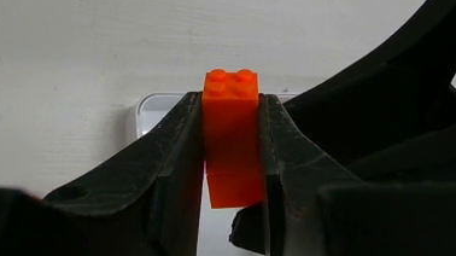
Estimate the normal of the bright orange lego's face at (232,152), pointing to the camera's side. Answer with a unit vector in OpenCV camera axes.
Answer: [-0.01, 0.52, -0.85]
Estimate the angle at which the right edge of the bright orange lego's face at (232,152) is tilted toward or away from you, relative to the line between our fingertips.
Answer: Away by 2 degrees
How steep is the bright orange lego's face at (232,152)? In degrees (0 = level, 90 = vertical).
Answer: 48 degrees
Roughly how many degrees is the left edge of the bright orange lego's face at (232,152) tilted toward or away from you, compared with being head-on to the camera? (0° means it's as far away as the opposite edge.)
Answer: 0 degrees
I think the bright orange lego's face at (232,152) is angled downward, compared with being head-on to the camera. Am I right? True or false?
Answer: True
